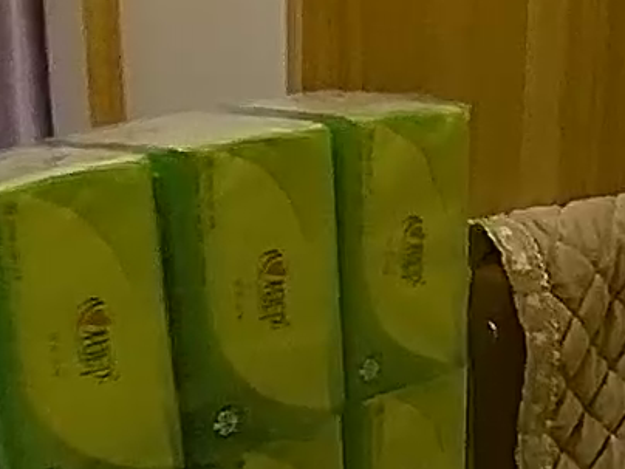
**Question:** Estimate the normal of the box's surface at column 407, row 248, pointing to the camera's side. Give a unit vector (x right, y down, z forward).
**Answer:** [0.65, 0.14, -0.75]

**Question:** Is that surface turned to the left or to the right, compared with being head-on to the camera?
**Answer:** to the right

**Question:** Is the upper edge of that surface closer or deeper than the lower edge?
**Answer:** closer

